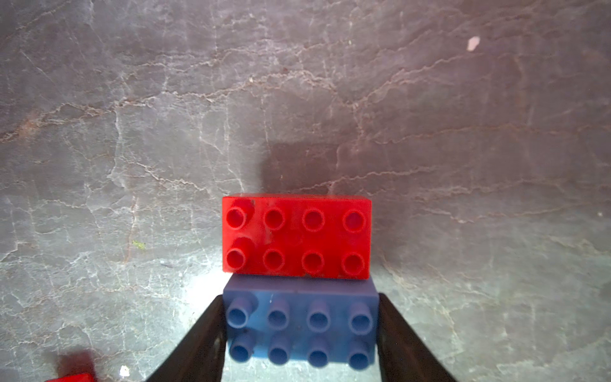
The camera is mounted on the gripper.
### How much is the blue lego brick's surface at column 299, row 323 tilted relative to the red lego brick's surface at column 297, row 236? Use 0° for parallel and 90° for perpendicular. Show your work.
Normal (right, down, forward): (-0.06, 0.08, -0.99)
Other normal: (-0.06, 0.06, -1.00)
Result: 1°

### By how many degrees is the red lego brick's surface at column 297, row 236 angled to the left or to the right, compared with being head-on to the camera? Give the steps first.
Normal (right, down, forward): (-0.06, 0.06, -1.00)
Result: 6° to the left

